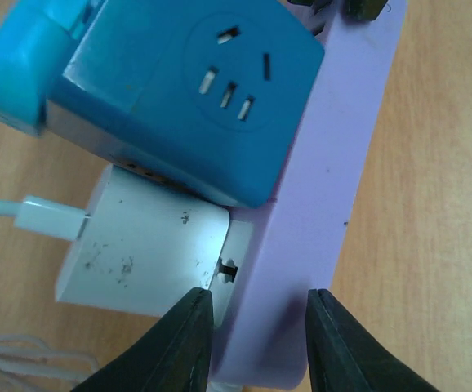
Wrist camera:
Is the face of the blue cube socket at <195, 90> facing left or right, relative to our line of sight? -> right
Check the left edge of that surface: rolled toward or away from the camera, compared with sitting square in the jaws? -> toward
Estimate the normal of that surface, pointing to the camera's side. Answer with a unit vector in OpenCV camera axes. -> [0.45, 0.03, -0.89]
